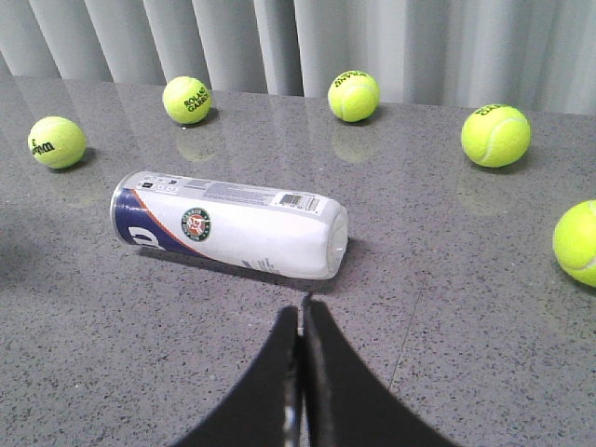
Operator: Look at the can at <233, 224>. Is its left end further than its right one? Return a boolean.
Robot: True
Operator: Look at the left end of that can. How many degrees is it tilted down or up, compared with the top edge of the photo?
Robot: Up by 10 degrees
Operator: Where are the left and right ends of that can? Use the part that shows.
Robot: <111, 202> and <346, 244>
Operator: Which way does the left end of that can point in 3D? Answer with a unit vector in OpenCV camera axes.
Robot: (-0.94, -0.16, 0.30)
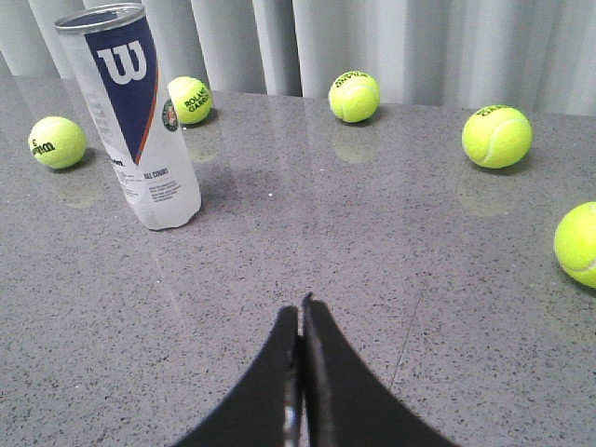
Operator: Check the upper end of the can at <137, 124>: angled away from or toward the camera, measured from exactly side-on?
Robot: Toward
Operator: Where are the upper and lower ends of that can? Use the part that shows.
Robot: <90, 8> and <178, 225>
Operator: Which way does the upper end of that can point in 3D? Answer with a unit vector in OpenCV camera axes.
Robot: (-0.12, -0.73, -0.67)
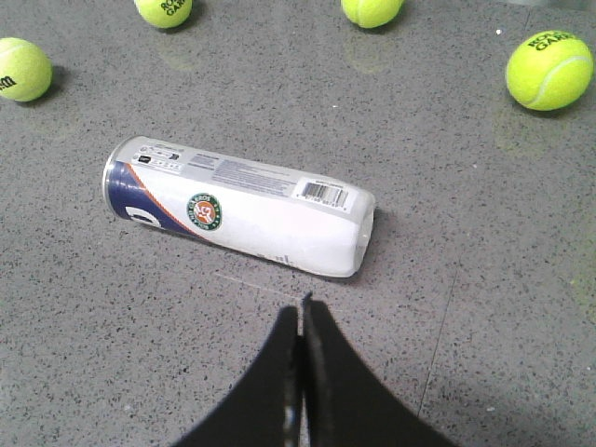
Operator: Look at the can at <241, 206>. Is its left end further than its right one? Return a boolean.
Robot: True
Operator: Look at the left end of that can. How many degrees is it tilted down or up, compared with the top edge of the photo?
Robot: Up by 16 degrees
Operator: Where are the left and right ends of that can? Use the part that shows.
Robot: <105, 167> and <368, 242>
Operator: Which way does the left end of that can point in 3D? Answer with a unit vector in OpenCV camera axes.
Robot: (-0.93, -0.27, 0.26)
